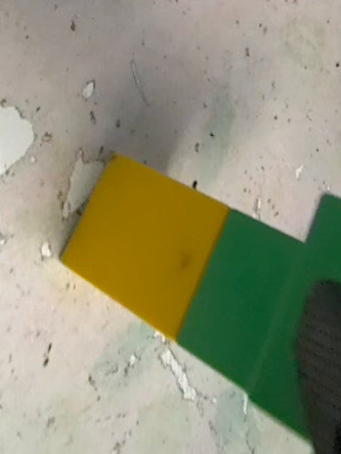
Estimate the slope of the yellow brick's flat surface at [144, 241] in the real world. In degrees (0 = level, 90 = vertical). 89 deg
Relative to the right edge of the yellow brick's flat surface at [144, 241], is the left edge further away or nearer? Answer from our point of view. Further away
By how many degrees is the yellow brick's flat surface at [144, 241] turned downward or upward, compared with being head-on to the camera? 14 deg up
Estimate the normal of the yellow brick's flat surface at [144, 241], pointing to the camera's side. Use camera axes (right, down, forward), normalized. (-0.48, -0.22, -0.85)
